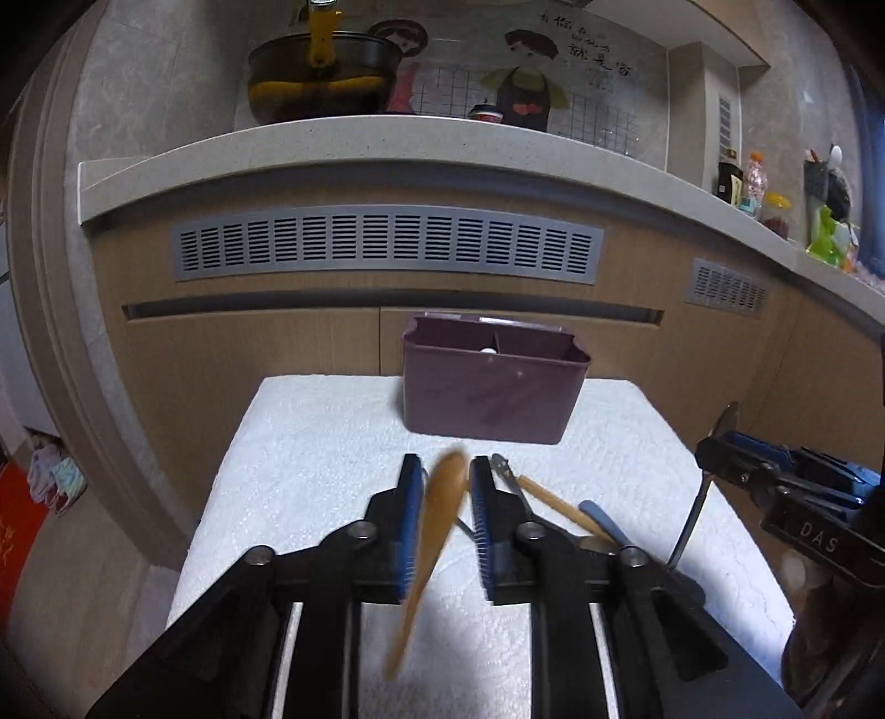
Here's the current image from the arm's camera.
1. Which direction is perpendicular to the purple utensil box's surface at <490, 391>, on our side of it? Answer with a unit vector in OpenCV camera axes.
x=-0.06, y=0.48, z=-0.87
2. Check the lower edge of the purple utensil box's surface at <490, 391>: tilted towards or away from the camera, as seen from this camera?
Away.
